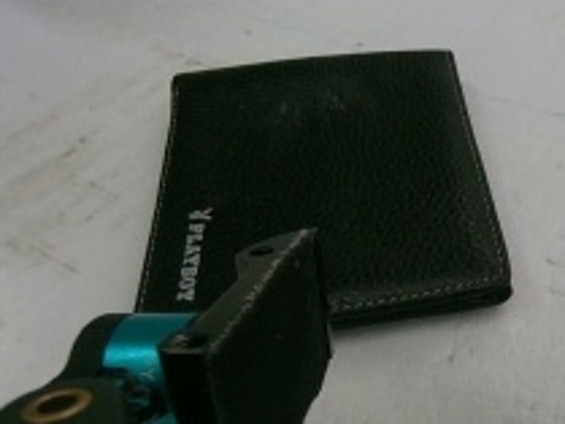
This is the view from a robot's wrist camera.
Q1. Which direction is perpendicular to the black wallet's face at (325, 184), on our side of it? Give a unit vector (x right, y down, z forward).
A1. (-0.24, -0.67, -0.70)

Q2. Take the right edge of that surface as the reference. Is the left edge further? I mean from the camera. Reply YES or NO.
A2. YES

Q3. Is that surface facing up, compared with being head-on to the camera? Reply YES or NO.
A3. YES

